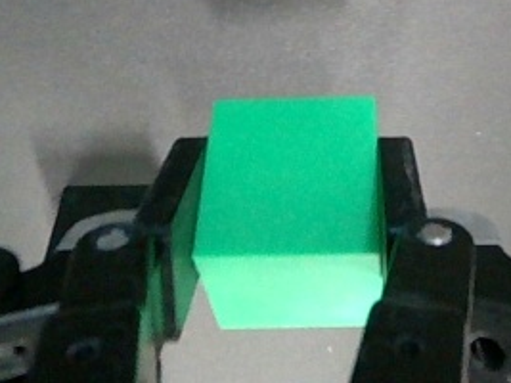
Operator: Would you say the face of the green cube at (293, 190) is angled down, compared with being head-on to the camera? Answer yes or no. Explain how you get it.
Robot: Normal (right, down, forward): x=-0.10, y=-0.52, z=-0.85
Result: No.
